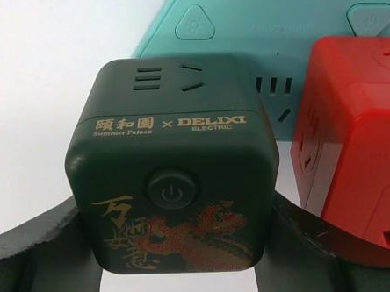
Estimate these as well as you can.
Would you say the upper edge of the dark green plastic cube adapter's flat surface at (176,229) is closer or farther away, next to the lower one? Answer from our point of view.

closer

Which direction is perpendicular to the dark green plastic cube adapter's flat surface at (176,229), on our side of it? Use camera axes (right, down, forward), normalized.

(0.02, 0.52, -0.85)

